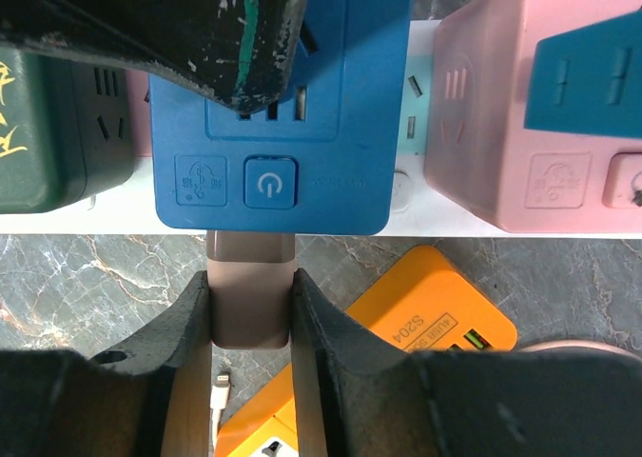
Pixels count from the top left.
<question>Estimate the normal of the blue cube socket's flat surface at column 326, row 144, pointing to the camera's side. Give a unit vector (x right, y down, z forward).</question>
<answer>x=0.08, y=0.26, z=-0.96</answer>
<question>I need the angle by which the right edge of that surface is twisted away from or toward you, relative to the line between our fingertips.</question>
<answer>Toward by 4°.</answer>
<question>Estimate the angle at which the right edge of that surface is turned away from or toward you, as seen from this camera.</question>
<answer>Away by 6°.</answer>
